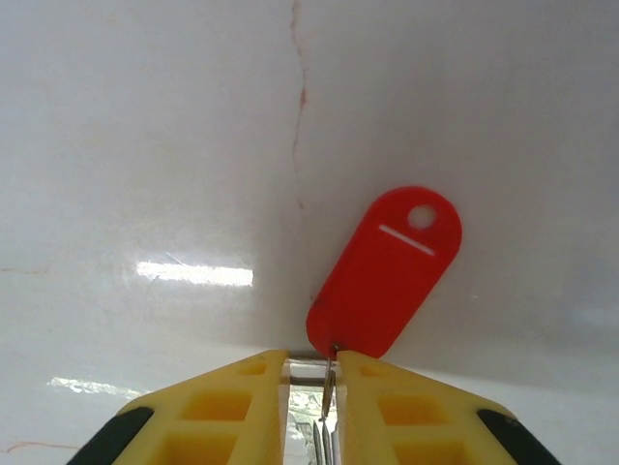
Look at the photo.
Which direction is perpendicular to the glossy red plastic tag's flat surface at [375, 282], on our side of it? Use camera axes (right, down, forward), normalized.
x=-0.18, y=0.31, z=-0.94
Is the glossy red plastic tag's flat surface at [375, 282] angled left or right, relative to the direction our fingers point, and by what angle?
10 deg left
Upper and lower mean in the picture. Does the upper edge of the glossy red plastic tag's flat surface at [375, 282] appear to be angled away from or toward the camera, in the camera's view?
toward the camera
